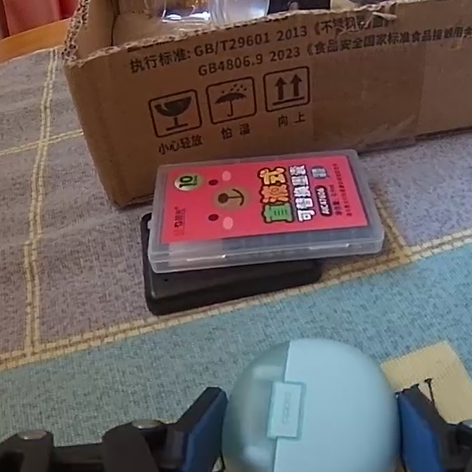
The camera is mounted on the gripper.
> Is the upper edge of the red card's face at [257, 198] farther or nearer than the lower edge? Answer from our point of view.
Farther.
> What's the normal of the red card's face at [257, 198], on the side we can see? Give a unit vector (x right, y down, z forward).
x=-0.08, y=-0.71, z=-0.70
